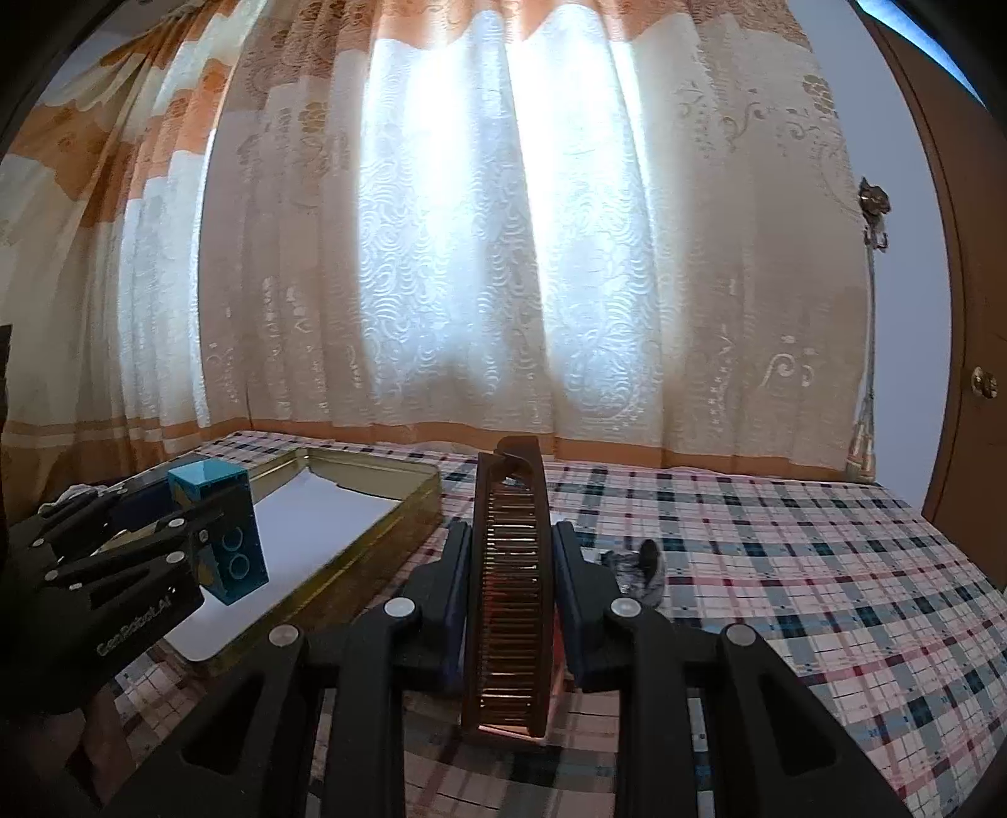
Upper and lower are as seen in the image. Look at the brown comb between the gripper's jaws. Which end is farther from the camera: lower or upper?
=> the upper end
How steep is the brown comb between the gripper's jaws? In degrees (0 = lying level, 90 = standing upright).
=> 35 degrees
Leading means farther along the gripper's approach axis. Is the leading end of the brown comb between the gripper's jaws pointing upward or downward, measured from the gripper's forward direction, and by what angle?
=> 37 degrees upward
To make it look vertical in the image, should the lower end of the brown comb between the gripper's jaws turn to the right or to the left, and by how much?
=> turn it 2 degrees to the right
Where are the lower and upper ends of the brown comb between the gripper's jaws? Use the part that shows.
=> (507, 737) and (515, 436)
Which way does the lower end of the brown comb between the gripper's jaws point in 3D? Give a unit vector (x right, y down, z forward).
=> [-0.04, 0.74, -0.67]
